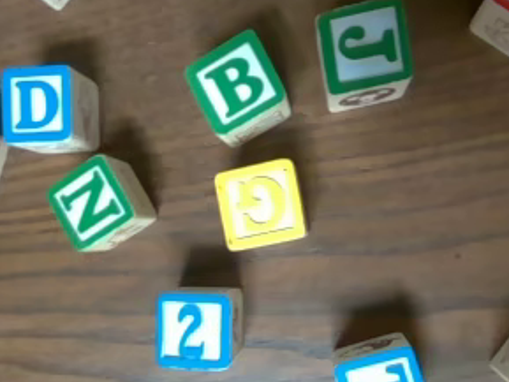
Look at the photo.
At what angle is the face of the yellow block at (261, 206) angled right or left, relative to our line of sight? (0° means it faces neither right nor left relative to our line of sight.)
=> 7 degrees left
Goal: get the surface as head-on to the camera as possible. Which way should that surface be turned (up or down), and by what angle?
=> turn it 2 degrees down
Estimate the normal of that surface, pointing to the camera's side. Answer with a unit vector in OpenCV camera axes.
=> x=-0.13, y=-0.07, z=-0.99
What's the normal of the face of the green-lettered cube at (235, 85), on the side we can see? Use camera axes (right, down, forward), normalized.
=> x=-0.13, y=-0.08, z=-0.99
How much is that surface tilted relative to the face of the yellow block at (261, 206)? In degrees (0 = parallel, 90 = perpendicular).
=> 1 degree
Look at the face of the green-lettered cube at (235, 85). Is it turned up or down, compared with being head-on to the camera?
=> up
